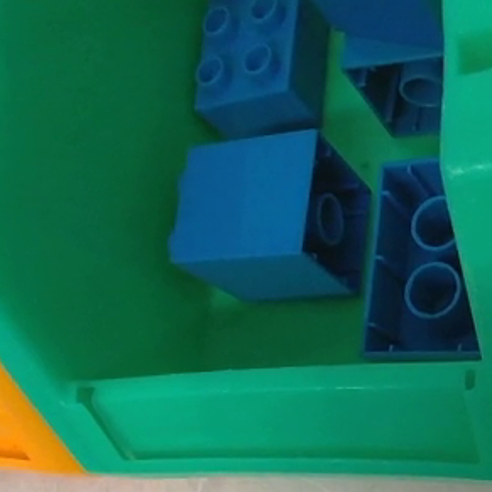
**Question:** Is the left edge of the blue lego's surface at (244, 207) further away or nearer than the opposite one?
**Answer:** Further away

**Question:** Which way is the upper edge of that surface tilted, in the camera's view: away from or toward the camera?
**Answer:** Away

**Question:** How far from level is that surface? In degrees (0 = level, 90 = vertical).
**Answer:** 2 deg

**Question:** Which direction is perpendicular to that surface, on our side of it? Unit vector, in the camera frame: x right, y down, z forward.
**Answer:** [-0.56, -0.38, -0.74]

